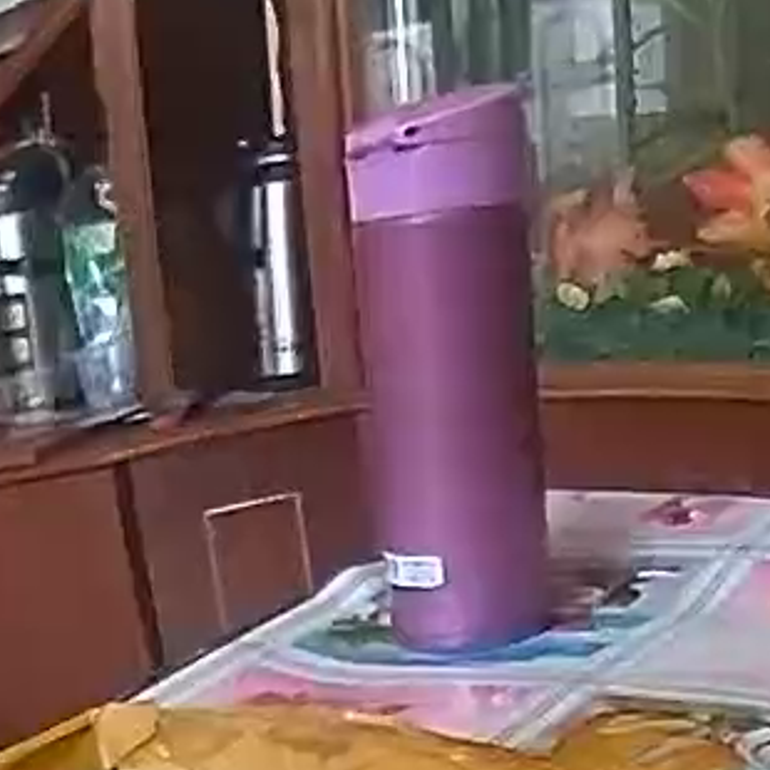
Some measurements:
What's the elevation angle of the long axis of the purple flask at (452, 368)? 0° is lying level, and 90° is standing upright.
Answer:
89°
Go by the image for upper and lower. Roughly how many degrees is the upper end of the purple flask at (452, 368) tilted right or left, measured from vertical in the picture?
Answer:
3° left
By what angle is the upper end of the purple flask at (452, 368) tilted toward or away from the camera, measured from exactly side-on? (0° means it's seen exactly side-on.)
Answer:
5° toward the camera
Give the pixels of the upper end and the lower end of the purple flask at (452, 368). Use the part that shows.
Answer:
(439, 91) and (472, 650)
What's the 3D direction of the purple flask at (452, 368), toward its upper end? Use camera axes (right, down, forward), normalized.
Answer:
[-0.10, -0.99, -0.09]
